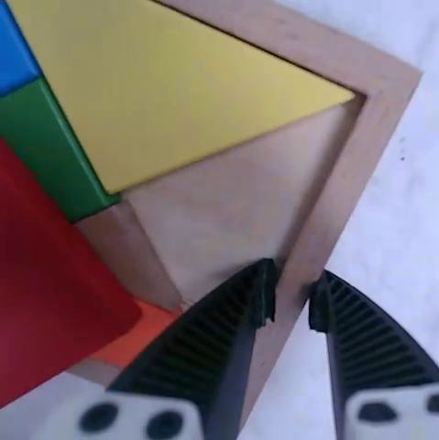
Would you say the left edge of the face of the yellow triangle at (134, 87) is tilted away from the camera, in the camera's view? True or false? true
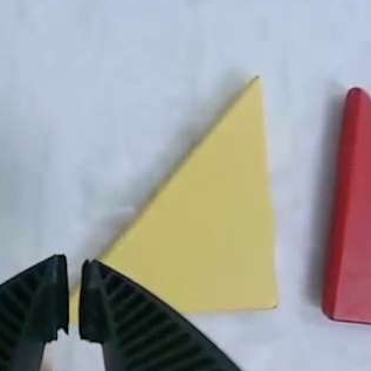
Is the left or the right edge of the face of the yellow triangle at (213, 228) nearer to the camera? the left edge
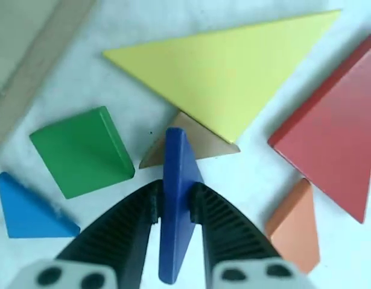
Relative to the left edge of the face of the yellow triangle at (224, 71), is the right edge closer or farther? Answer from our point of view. farther
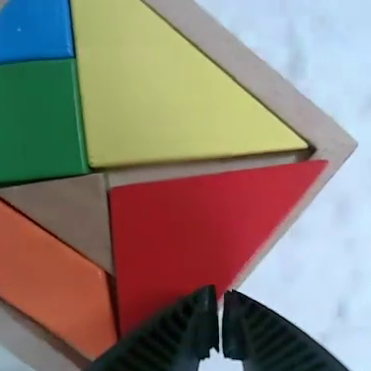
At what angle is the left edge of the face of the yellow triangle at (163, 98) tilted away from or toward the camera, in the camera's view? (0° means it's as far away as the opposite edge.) away from the camera by 6 degrees
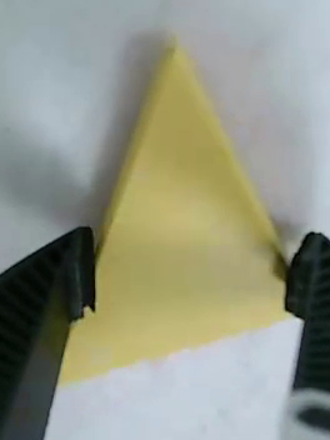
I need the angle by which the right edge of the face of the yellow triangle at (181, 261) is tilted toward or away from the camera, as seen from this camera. away from the camera by 6 degrees
